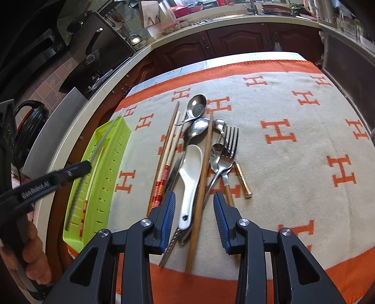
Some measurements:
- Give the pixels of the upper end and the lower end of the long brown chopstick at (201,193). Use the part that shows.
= (212,112) and (187,274)
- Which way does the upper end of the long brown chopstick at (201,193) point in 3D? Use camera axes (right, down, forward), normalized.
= x=0.18, y=-0.85, z=0.50
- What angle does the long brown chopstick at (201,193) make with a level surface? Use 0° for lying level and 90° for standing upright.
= 1 degree
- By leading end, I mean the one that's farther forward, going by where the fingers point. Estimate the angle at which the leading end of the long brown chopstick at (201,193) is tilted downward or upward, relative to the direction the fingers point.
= 48 degrees up
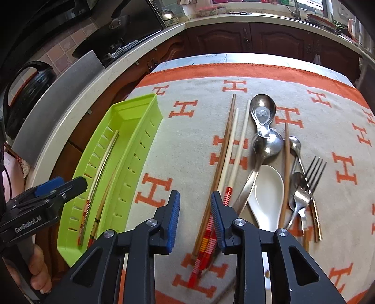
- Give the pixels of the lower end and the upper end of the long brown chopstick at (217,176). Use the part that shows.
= (193,256) and (235,94)
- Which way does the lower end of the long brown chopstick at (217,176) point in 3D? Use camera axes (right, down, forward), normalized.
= x=-0.31, y=0.84, z=-0.45
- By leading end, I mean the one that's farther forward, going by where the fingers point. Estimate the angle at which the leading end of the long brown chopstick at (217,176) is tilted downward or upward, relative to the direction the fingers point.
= 50 degrees up
